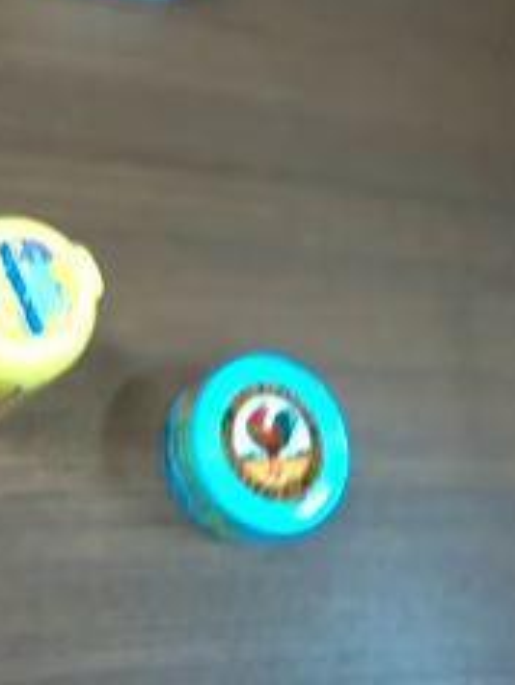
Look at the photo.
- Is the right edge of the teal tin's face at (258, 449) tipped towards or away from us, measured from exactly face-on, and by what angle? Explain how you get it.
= Normal (right, down, forward): x=0.51, y=-0.29, z=-0.81
Result: 32° away from us
